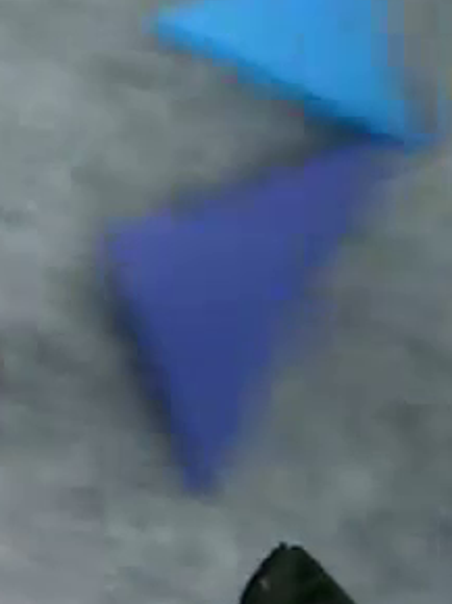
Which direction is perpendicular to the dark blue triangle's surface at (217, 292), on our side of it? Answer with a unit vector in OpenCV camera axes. [0.32, 0.01, -0.95]
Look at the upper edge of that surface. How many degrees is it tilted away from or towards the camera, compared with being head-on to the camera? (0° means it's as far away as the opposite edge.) 0°
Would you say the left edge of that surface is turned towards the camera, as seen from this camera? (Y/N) Y
